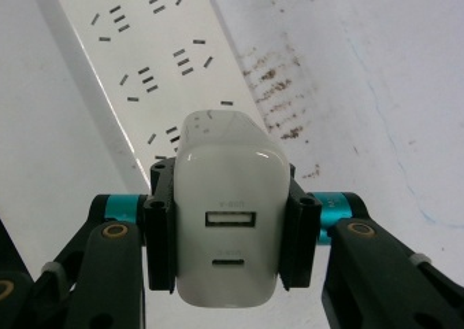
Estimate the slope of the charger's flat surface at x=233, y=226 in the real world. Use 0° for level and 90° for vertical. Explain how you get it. Normal (right, down, forward): x=0.12, y=0.29, z=-0.95
Up: x=0.07, y=0.13, z=-0.99
Result: 10 degrees
